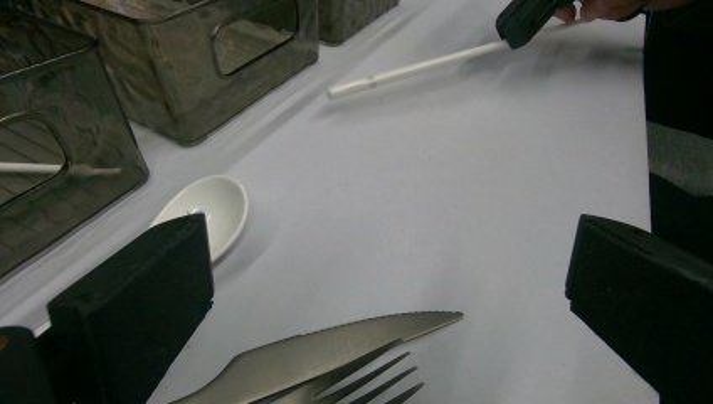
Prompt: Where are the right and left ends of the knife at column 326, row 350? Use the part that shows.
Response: column 460, row 308 and column 173, row 396

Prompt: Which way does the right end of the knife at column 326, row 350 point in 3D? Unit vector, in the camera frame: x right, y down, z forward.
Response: [0.94, -0.19, 0.28]

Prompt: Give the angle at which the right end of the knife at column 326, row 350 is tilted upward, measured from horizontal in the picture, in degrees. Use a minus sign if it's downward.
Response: 17

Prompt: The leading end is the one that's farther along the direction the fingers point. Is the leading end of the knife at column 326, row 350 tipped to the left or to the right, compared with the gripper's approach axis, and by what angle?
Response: right by 71°

